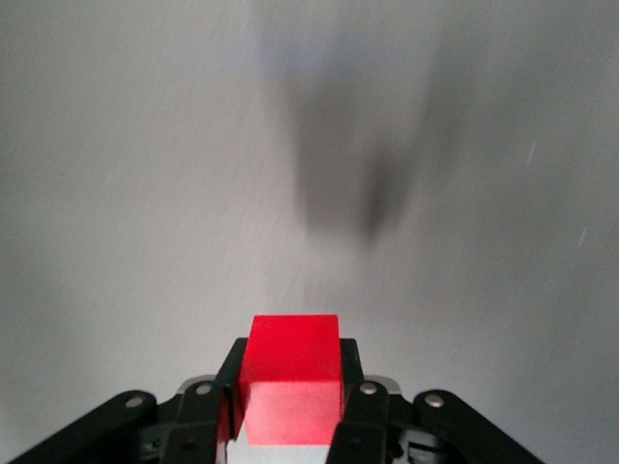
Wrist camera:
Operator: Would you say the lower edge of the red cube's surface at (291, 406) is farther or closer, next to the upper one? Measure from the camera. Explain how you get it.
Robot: Normal (right, down, forward): [-0.01, 0.36, -0.93]
Result: farther
